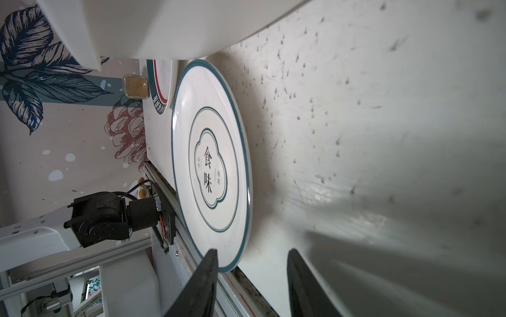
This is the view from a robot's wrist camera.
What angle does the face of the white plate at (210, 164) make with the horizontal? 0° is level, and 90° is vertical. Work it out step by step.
Normal (right, down, forward): [-0.78, 0.12, -0.61]
Up: [-0.78, 0.16, -0.60]
Result: 2°
